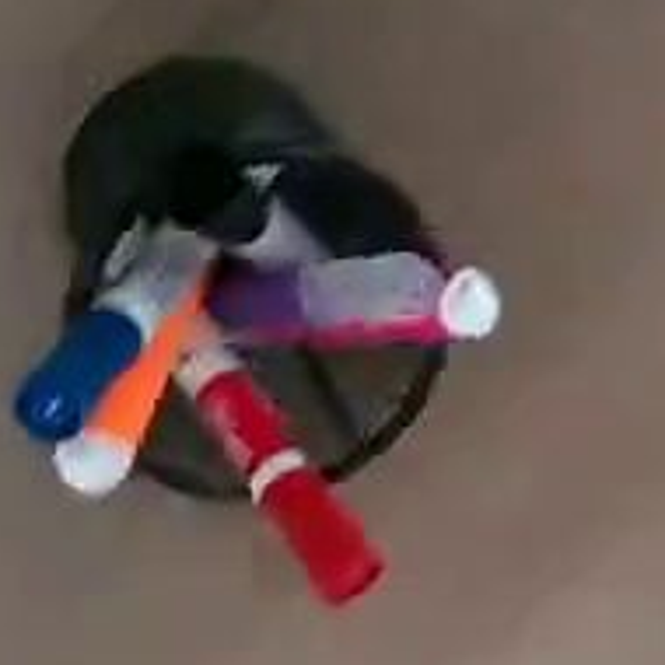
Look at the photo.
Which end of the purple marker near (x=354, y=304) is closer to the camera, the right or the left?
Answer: The right end.
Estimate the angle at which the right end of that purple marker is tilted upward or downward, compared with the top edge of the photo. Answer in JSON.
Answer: {"direction": "up", "degrees": 2}
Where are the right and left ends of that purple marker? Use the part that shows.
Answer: (x=498, y=300) and (x=208, y=308)
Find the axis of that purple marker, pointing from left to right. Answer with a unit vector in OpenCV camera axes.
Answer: x=0.77, y=-0.01, z=-0.64
